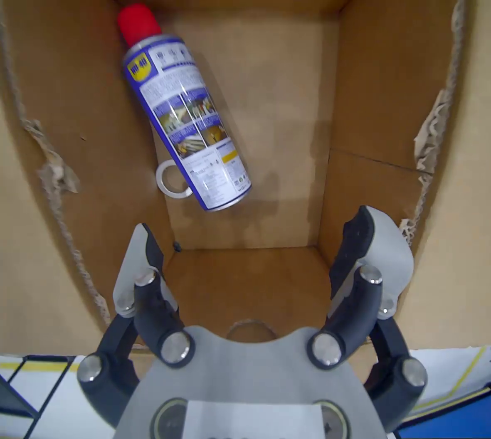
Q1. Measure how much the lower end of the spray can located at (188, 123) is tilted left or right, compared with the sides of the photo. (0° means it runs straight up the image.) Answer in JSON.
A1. {"direction": "right", "degrees": 27}

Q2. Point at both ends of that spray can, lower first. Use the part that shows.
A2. (231, 205) and (128, 5)

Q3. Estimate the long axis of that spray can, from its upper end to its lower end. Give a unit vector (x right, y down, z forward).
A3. [0.41, 0.82, 0.39]

